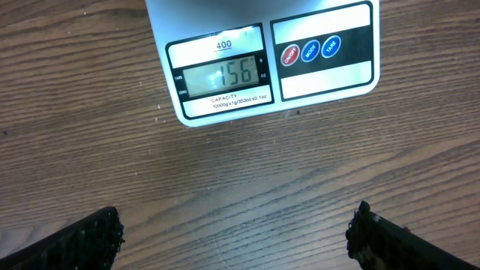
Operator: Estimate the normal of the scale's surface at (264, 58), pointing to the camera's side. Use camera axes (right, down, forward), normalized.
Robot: (0.00, 0.31, -0.95)
